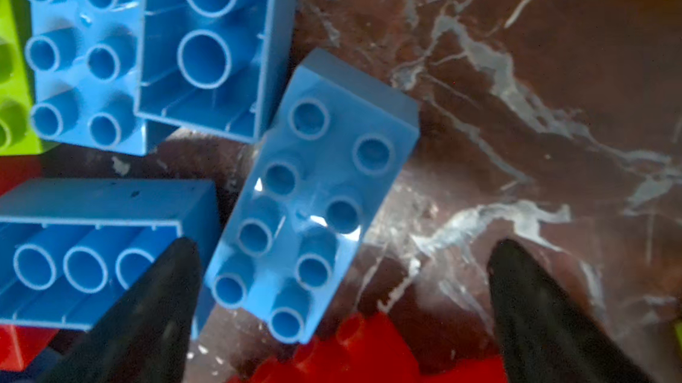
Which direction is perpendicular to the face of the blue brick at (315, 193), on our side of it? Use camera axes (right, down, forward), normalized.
(-0.16, 0.53, -0.84)
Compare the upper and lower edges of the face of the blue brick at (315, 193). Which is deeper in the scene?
lower
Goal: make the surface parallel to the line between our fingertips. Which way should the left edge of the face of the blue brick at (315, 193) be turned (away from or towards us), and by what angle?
turn it towards us by 9 deg
